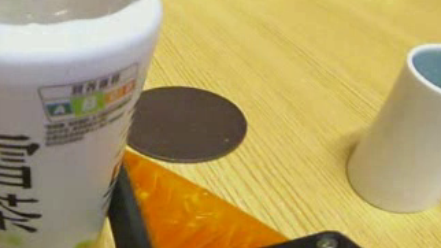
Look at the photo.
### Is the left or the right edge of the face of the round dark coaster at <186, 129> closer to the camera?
Left.

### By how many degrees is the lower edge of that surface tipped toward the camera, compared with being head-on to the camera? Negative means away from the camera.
49

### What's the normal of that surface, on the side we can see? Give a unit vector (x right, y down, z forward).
x=0.18, y=-0.76, z=-0.62

